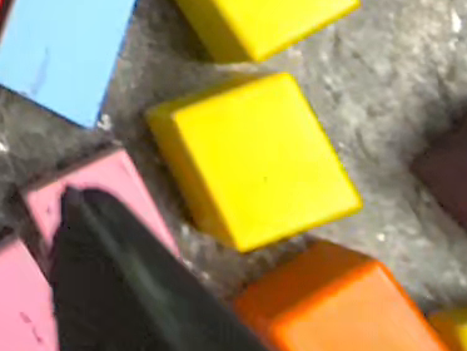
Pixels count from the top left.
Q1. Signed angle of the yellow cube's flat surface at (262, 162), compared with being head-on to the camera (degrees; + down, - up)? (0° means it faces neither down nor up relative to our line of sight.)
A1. 2

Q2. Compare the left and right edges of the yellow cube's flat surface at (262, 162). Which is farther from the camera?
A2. the right edge

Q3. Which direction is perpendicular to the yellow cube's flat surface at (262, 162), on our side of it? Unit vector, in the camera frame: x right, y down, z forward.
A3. x=0.27, y=0.05, z=-0.96

